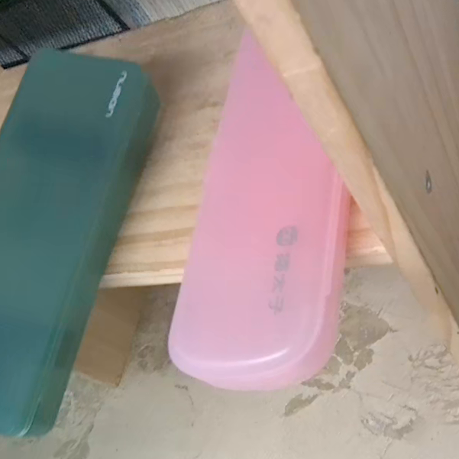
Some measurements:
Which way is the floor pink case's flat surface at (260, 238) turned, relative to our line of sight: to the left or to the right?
to the left

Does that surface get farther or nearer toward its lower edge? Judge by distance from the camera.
nearer

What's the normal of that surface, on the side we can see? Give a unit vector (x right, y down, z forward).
[-0.56, -0.51, -0.66]

